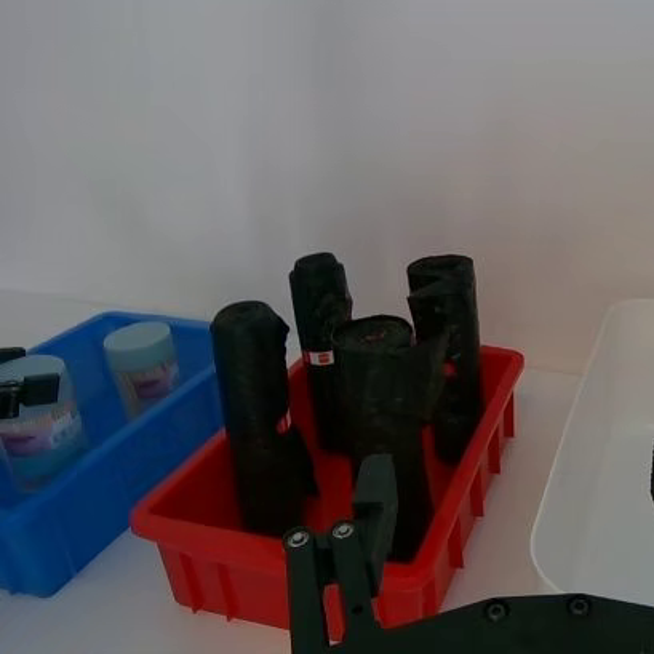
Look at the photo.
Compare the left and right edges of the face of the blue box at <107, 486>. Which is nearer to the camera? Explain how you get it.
Normal (right, down, forward): [0.87, 0.20, -0.46]
Result: The left edge
